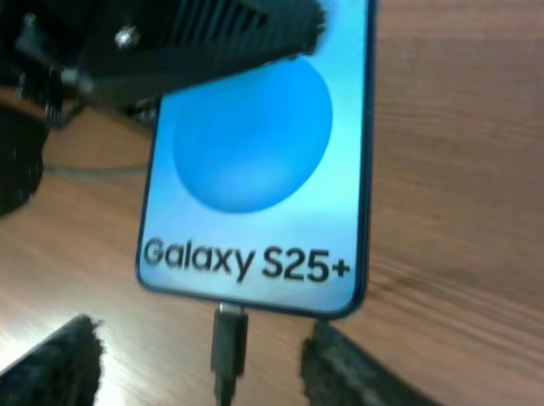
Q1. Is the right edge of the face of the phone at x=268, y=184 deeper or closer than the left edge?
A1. closer

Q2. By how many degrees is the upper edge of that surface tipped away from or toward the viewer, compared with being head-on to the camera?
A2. 16° away

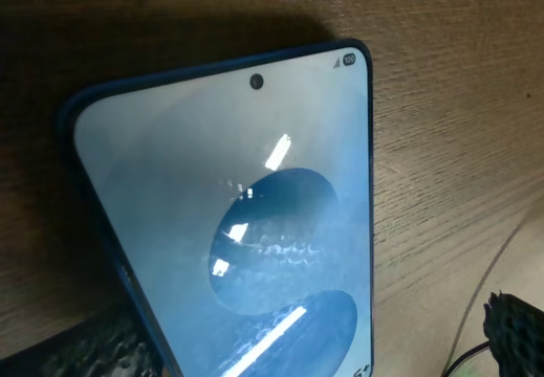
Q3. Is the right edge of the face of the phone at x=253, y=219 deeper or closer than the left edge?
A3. deeper

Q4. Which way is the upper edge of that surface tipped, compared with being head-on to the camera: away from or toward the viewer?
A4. toward

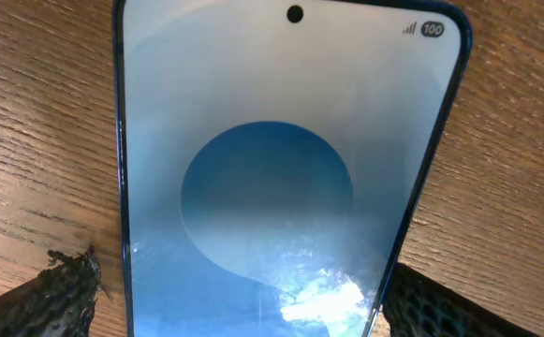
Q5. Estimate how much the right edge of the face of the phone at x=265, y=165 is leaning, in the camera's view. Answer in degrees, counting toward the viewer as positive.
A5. -3

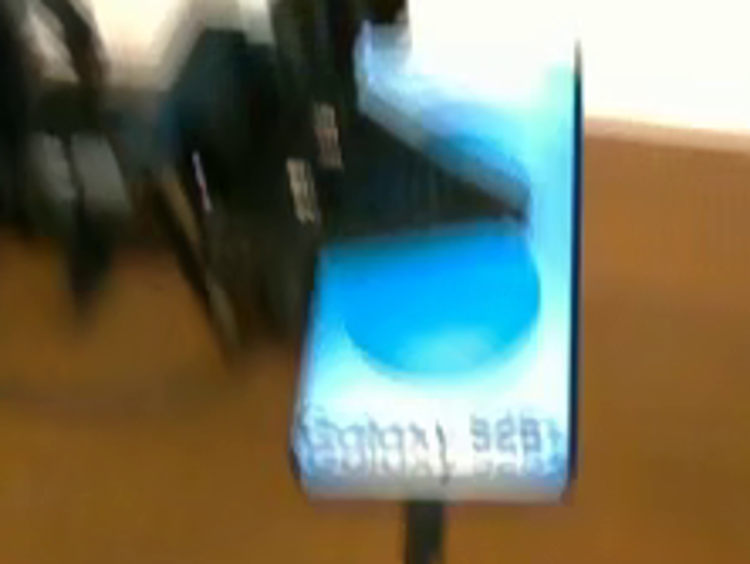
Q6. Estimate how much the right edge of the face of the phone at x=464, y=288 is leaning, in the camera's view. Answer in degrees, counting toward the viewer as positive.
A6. 5

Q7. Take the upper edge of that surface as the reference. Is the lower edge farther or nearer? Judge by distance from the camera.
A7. nearer

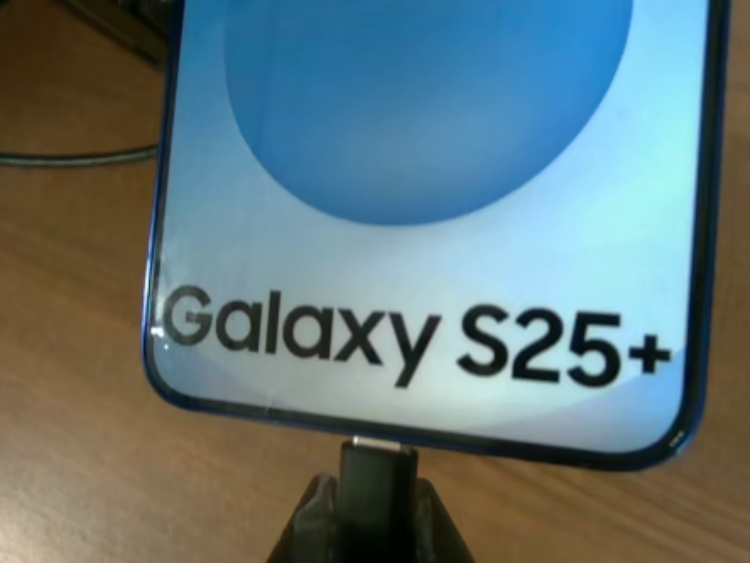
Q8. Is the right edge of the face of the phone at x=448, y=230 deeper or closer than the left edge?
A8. closer

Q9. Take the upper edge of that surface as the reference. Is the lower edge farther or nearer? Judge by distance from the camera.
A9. nearer

